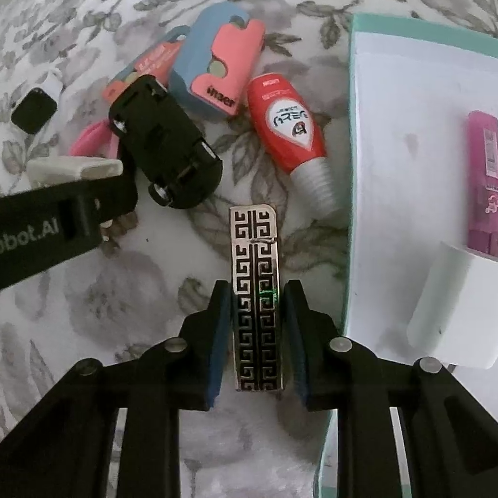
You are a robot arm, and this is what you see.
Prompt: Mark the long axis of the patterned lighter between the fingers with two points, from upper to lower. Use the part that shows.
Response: (255, 204) and (256, 390)

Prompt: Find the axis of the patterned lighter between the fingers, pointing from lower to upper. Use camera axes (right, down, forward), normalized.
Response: (0.00, -0.98, 0.19)

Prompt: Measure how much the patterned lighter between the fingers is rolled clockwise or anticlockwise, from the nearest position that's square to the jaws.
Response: anticlockwise by 1°

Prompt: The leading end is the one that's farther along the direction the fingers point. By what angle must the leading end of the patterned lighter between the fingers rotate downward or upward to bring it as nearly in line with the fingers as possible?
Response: turn it down by 57°

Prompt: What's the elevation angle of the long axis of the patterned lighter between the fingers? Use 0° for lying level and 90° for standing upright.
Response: 4°

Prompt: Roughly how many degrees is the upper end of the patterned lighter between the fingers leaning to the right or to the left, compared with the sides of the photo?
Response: 0°

